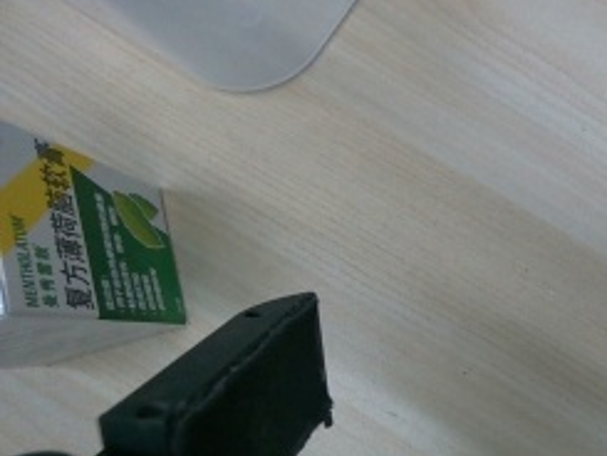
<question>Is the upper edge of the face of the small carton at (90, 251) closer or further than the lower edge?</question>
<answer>further</answer>
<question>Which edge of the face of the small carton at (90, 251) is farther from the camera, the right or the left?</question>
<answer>right</answer>
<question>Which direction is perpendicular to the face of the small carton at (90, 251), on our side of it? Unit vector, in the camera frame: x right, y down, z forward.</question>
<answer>x=0.93, y=-0.26, z=-0.26</answer>
